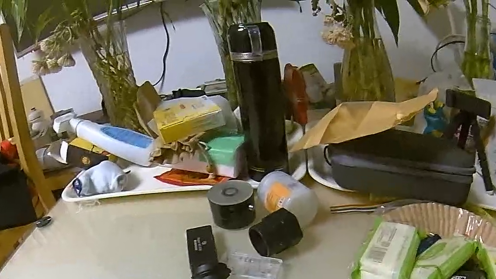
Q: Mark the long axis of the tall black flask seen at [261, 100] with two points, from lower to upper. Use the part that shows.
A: [270, 179] and [247, 23]
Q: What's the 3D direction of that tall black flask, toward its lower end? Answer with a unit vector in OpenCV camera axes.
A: (0.12, 0.91, 0.39)
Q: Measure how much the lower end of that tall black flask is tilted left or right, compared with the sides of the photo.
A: 9° right
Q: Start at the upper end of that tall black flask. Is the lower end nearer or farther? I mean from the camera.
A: Farther
